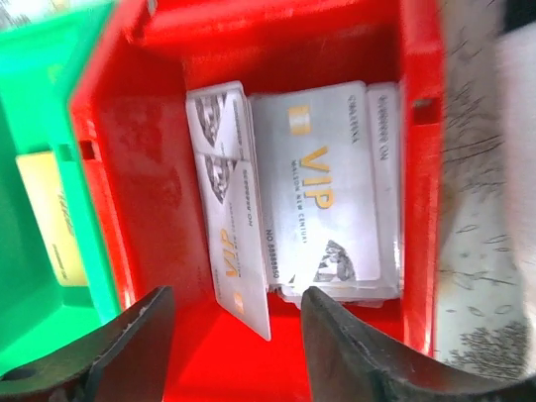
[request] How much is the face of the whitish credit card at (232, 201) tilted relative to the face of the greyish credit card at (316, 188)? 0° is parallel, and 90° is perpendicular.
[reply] 40°
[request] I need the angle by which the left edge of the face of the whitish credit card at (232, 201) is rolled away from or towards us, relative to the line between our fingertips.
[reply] 56° away from us
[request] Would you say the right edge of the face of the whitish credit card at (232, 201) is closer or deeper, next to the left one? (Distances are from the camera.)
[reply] closer
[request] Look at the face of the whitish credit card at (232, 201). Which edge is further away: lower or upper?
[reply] the lower edge
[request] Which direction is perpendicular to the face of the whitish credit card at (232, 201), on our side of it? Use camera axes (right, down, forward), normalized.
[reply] [-0.79, 0.22, -0.57]
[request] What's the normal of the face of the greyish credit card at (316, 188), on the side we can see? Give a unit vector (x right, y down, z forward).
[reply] [-0.21, 0.28, -0.94]
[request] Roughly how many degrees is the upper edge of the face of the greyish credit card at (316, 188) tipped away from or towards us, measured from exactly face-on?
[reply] 15° towards us
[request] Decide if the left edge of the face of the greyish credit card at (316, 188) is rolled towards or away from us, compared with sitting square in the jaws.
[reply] away from us
